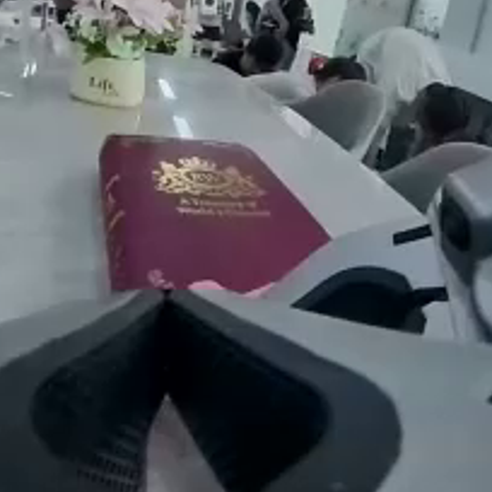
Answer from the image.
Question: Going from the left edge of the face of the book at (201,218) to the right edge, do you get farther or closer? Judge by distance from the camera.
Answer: Farther.

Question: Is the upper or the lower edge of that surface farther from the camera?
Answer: Upper.

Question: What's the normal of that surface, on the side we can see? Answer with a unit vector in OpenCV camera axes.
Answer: (0.28, -0.76, -0.58)

